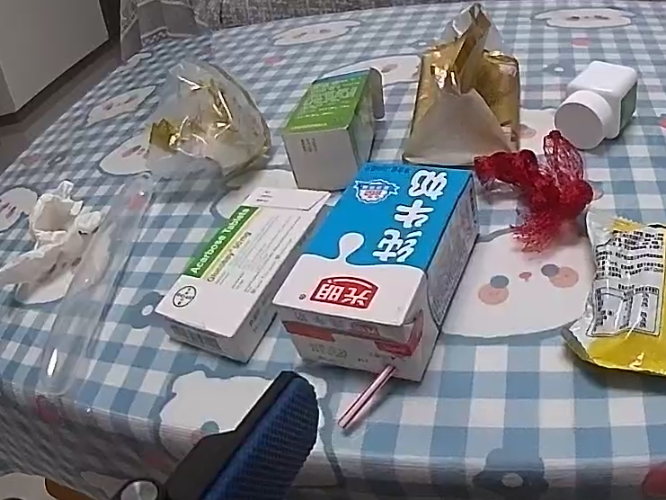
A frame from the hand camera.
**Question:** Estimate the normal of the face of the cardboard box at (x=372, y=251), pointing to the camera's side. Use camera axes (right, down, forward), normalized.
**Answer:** (-0.26, -0.74, -0.63)

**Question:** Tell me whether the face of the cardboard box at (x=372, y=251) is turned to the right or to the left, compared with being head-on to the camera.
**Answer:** Left.

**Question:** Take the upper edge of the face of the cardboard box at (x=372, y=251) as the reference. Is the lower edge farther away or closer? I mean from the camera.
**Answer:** Closer.

